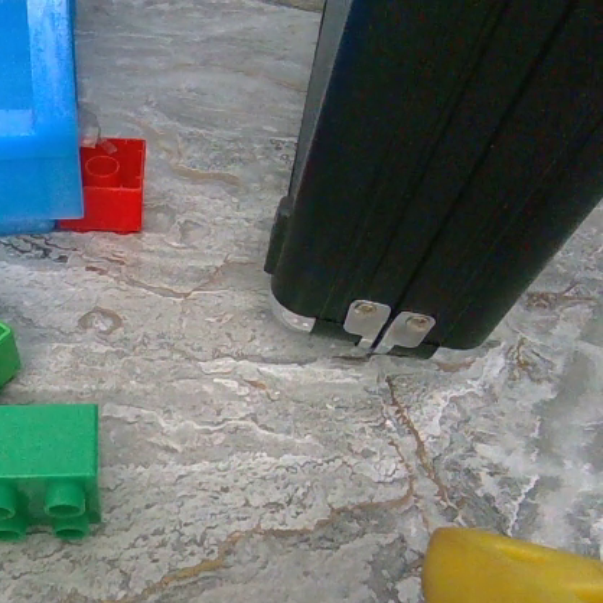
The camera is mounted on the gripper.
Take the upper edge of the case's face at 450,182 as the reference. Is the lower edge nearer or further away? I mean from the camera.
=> further away
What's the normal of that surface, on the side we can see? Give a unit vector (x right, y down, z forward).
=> x=-0.09, y=0.74, z=-0.66
